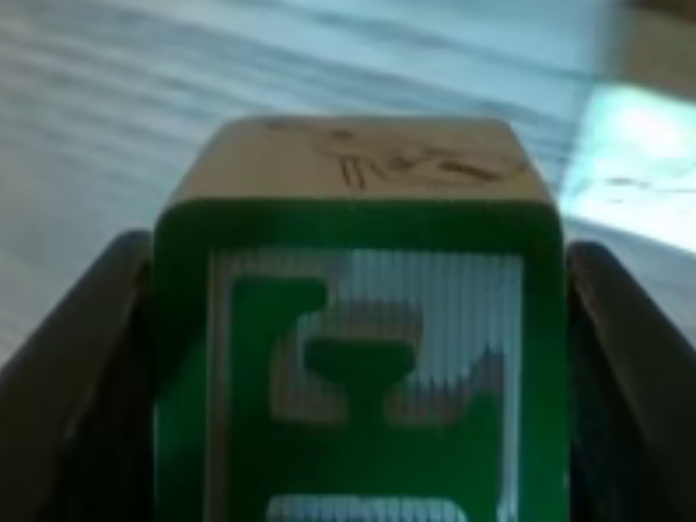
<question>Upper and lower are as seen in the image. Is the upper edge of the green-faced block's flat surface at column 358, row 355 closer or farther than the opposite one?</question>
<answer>Closer</answer>
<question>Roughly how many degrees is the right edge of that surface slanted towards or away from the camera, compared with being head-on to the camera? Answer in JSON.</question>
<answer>{"direction": "none", "degrees": 0}</answer>
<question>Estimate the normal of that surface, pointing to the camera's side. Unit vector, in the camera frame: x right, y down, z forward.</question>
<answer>x=-0.01, y=0.29, z=-0.96</answer>
